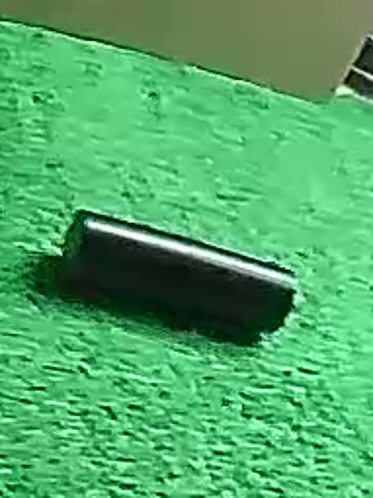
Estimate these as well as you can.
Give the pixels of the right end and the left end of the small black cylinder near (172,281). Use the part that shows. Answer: (292,317) and (51,249)
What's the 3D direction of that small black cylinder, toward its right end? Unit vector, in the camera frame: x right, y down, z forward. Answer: x=0.91, y=0.29, z=0.29
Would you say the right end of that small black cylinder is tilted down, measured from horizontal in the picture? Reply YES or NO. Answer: YES
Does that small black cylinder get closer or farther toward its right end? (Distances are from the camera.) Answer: Farther
